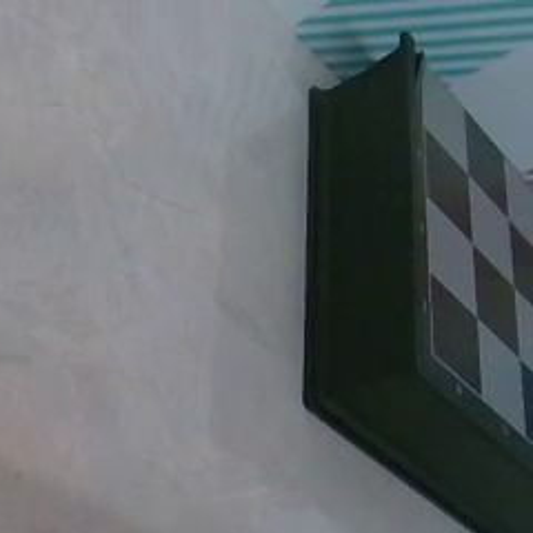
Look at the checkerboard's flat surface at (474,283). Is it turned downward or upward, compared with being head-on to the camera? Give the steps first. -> Normal (right, down, forward): x=0.83, y=-0.37, z=-0.42
Result: Up.
